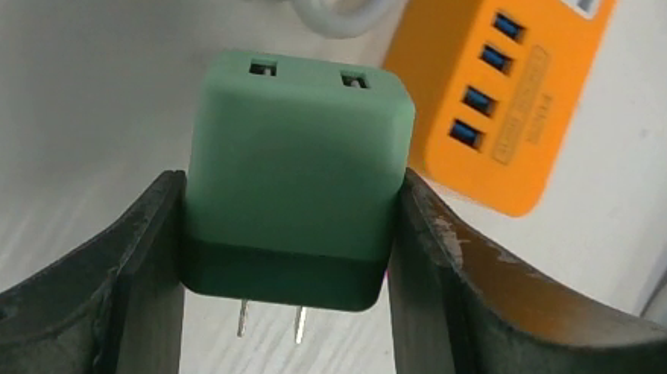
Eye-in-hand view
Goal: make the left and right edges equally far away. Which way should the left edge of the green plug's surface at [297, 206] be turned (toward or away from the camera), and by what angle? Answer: turn it 1° away from the camera
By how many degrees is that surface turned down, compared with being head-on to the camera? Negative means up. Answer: 27
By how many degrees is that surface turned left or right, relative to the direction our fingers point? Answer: 1° right
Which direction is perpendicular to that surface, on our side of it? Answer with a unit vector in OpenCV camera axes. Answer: [0.07, 0.43, -0.90]
